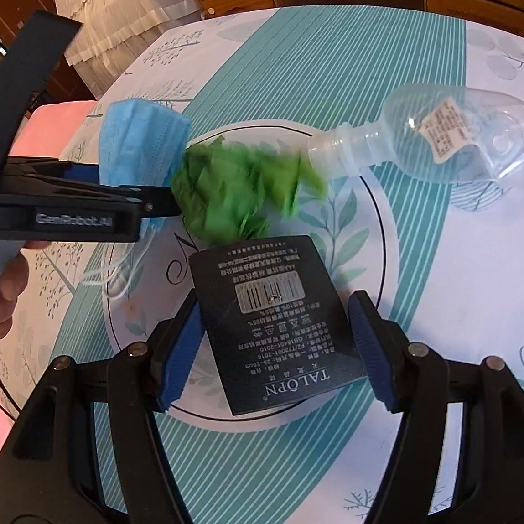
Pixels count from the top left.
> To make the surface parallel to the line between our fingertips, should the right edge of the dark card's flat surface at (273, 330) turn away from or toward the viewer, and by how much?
turn it toward the viewer by 5°
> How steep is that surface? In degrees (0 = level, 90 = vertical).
23°
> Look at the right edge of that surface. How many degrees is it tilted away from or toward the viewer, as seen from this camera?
away from the viewer by 3°
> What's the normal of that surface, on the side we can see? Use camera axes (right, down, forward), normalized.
(0.02, -0.24, -0.97)
